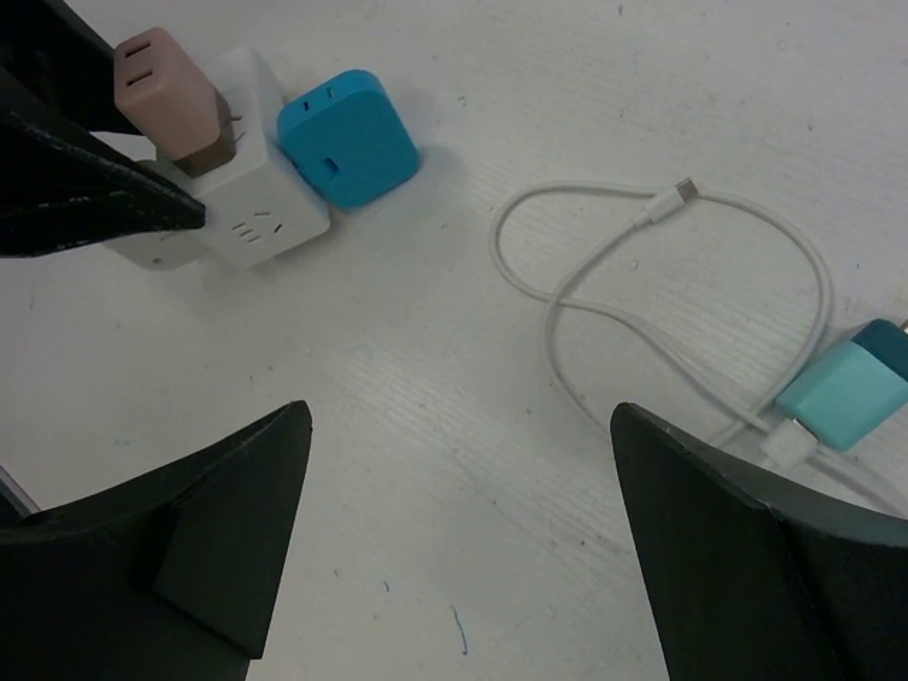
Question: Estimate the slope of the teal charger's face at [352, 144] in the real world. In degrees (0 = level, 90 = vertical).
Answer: 78°.

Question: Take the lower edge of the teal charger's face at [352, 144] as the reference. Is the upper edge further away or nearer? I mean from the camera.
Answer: Nearer.

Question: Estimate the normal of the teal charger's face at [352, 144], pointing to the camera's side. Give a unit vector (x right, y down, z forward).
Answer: x=0.35, y=0.82, z=-0.45

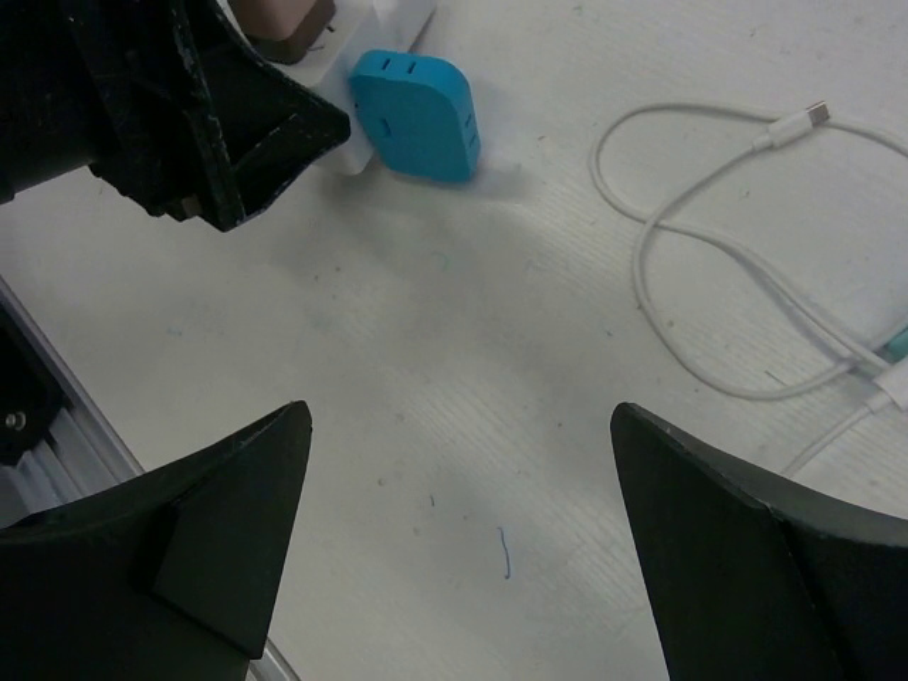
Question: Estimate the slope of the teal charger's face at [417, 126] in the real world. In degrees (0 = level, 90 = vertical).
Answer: 71°.

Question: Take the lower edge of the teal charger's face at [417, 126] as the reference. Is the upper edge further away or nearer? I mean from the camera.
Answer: Nearer.

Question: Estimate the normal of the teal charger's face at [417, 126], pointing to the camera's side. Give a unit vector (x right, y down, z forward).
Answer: x=-0.36, y=0.87, z=-0.33

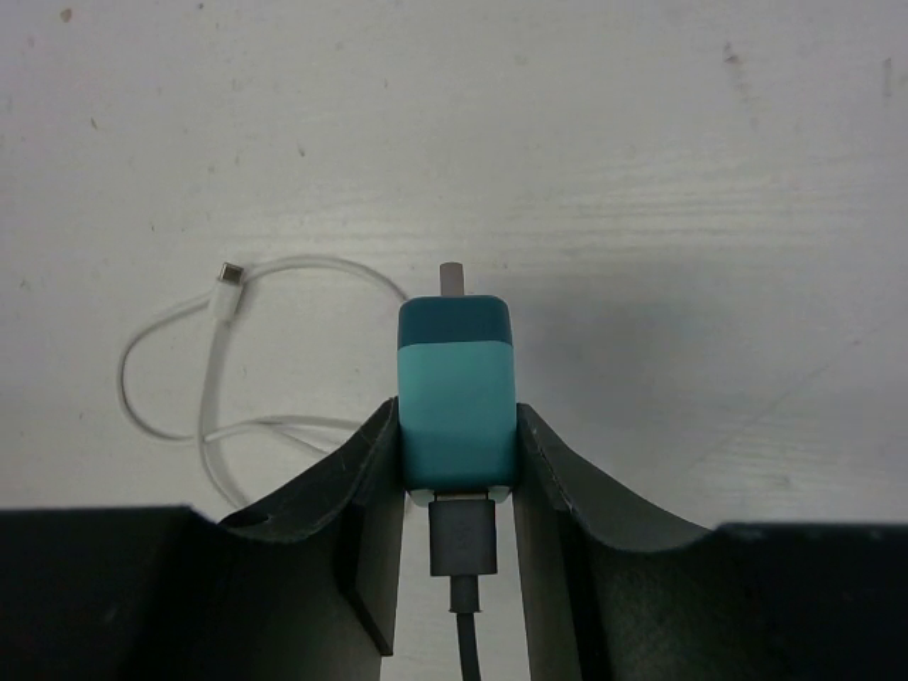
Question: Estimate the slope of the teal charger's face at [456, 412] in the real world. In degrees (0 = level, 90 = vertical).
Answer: 25°.

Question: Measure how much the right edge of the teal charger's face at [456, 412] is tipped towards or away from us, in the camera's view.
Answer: Towards by 1°.

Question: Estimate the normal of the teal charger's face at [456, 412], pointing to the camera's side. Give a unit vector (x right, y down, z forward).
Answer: x=-0.02, y=-0.19, z=-0.98

